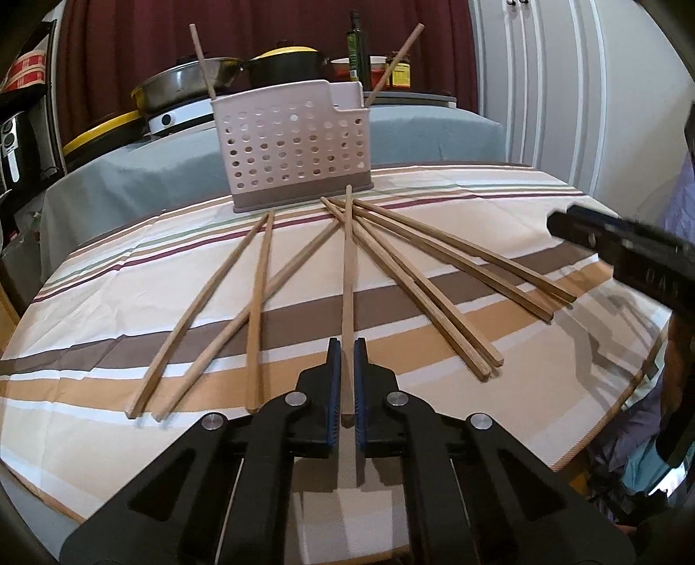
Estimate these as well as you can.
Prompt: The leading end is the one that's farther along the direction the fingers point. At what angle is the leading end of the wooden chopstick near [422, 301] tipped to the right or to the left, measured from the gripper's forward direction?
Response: left by 23°

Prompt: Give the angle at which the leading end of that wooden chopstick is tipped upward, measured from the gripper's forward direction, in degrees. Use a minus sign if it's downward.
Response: 21

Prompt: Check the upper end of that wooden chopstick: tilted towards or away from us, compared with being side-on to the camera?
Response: away

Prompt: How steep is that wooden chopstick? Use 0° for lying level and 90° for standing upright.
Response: 0°

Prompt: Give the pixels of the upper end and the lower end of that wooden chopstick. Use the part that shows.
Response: [352, 227] and [489, 377]

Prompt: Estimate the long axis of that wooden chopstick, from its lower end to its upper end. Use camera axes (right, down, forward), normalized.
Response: x=-0.37, y=-0.55, z=0.75

